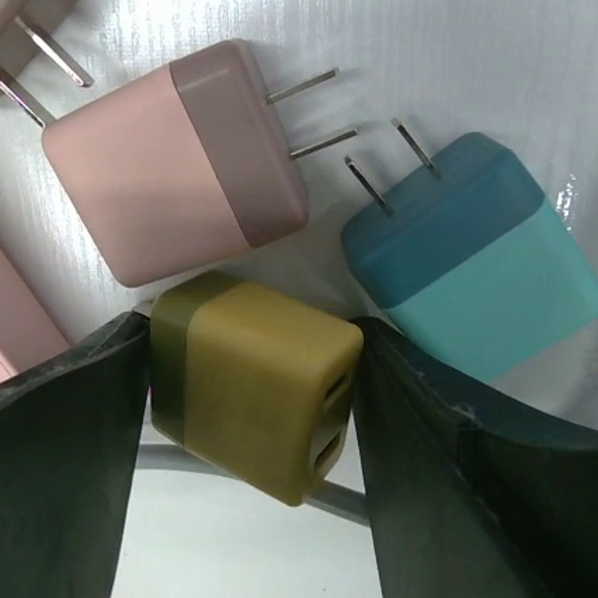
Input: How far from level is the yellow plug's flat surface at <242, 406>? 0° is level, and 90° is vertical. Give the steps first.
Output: Normal (right, down, forward): x=-0.43, y=0.28, z=-0.86
Up: x=0.03, y=0.45, z=-0.89
Result: 28 degrees
